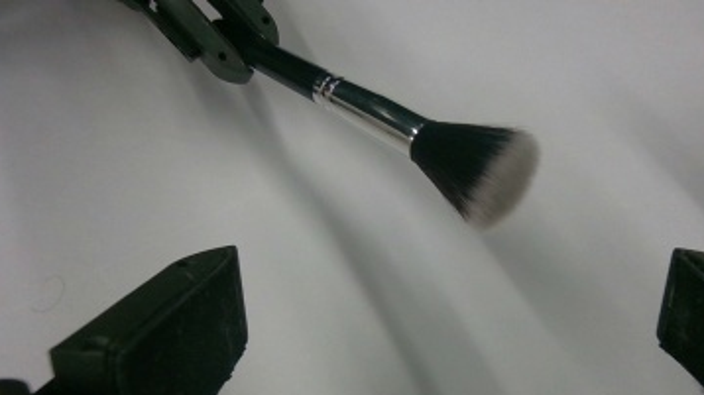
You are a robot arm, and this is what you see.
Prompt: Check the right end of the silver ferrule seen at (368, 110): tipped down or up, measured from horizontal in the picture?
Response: down

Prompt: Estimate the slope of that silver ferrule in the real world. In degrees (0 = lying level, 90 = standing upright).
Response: 13°

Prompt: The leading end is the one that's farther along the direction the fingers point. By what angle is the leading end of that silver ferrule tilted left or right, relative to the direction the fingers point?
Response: 51° left

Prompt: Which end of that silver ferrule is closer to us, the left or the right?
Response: the right end

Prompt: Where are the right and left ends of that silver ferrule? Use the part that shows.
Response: (420, 135) and (315, 84)

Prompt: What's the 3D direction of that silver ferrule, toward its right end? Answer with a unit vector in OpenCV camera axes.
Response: (0.66, 0.43, -0.62)

